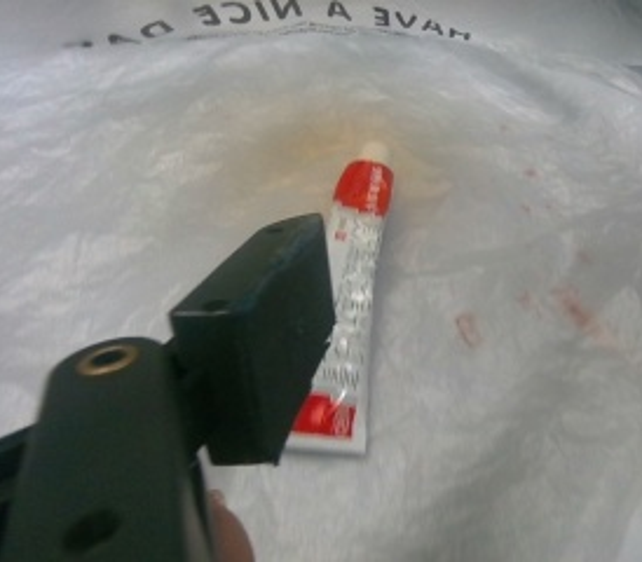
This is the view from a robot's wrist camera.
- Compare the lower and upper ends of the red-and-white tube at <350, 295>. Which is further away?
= Upper.
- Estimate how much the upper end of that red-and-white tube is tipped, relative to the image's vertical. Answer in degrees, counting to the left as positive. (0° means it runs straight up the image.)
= -5
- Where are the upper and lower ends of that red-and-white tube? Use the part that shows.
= <365, 141> and <336, 454>
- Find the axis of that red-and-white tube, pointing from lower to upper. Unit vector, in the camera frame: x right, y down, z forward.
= [0.11, -0.83, 0.54]
